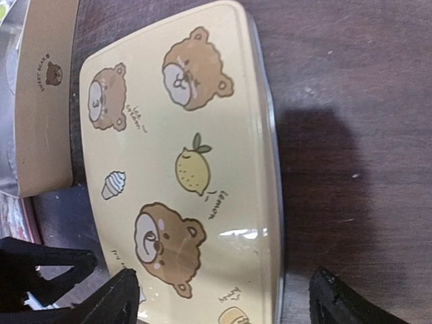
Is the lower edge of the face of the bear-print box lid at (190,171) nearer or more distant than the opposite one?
More distant
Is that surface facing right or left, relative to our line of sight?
Left
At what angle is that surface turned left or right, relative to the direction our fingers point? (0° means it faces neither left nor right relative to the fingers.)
Left by 23 deg
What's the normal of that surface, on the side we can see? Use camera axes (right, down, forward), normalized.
(-0.40, 0.11, -0.91)
